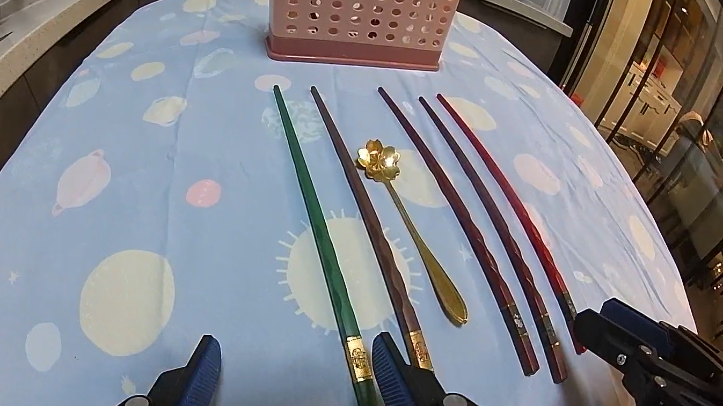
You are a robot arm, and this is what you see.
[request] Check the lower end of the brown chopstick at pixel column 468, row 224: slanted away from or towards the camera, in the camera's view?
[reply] towards
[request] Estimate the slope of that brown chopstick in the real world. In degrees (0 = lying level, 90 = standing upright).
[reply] 0 degrees
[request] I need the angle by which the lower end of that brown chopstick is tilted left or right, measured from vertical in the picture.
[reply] right by 28 degrees
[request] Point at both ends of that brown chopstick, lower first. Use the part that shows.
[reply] column 532, row 374 and column 379, row 87
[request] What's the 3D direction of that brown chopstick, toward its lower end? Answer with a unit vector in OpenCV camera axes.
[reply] x=0.31, y=0.75, z=-0.58
